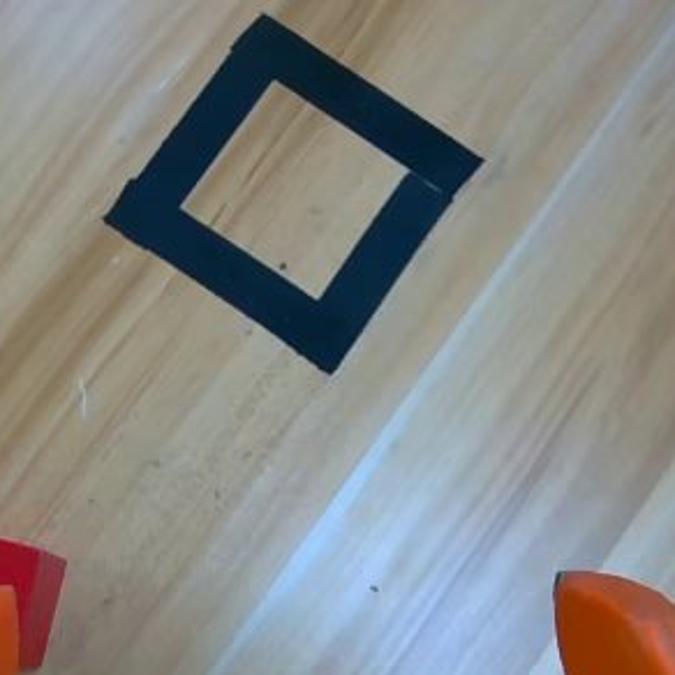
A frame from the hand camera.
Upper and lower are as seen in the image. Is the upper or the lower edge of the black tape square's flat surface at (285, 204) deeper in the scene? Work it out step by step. Normal (right, down, forward): [0.10, -0.33, -0.94]
Result: upper
